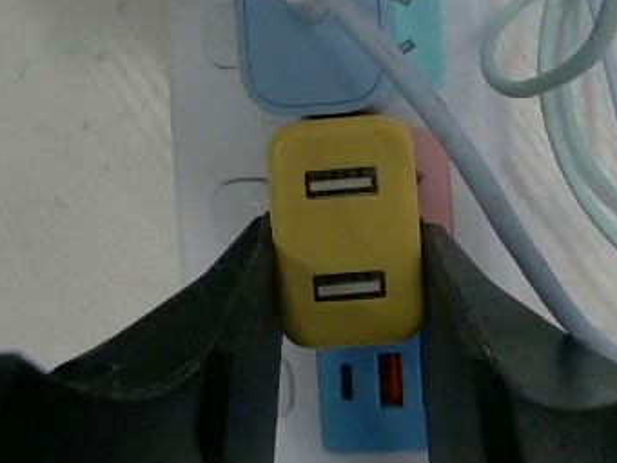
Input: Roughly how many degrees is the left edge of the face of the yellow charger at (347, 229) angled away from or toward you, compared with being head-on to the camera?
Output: away from me by 2°
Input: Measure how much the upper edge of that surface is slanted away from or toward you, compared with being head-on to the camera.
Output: toward me by 7°
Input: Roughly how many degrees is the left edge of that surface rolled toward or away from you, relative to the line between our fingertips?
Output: away from me by 1°
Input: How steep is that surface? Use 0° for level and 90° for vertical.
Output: 5°
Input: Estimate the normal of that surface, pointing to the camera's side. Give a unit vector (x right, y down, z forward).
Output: (-0.10, 0.12, -0.99)
